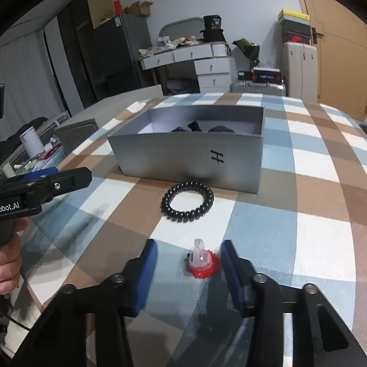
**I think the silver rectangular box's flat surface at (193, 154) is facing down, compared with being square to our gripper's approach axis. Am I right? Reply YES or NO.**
YES

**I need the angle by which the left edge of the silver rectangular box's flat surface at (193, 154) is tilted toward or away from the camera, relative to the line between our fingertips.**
22 deg away.

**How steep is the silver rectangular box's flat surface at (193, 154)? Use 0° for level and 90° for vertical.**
89 deg.

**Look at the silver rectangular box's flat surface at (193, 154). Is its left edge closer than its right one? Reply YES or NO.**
NO

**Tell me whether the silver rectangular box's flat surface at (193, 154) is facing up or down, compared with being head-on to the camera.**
Down.

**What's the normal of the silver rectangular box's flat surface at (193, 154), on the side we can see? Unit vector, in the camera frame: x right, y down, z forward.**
(-0.40, 0.63, -0.66)

